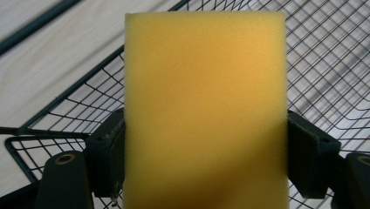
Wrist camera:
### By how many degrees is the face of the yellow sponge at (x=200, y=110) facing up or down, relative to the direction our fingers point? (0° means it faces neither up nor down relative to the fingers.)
17° up

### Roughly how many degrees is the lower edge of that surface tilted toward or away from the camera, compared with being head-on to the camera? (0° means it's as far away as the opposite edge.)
3° away

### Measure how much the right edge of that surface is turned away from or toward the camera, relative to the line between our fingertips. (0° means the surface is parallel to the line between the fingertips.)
0°

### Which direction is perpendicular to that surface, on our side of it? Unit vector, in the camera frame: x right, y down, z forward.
(0.00, 0.02, -1.00)

